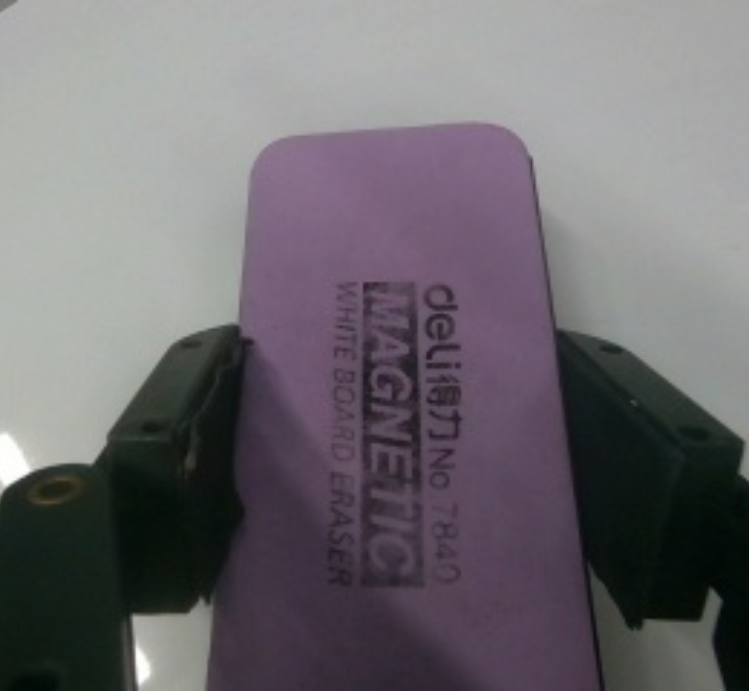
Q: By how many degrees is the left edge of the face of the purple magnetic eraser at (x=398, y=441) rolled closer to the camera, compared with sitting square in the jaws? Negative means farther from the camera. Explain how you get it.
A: Normal (right, down, forward): [-0.06, -0.35, -0.93]
Line between the fingertips: [1.00, 0.01, 0.08]
Result: -8
